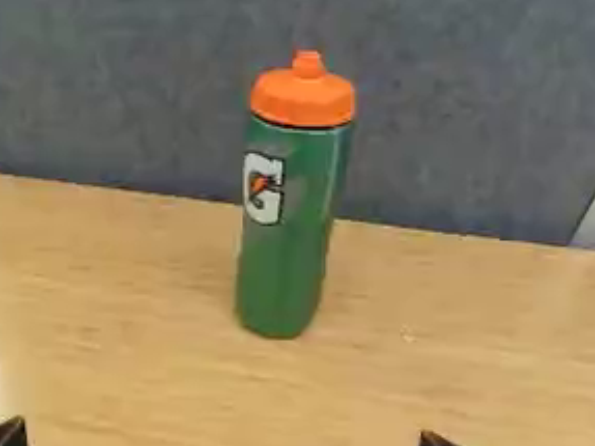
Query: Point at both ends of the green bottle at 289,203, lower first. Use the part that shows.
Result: 270,337 and 310,50
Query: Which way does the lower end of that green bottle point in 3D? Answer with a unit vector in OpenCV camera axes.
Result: x=-0.12, y=0.87, z=0.48
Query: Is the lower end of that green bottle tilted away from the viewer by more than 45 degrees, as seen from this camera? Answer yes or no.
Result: No
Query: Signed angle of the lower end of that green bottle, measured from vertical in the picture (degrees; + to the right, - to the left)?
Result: -8
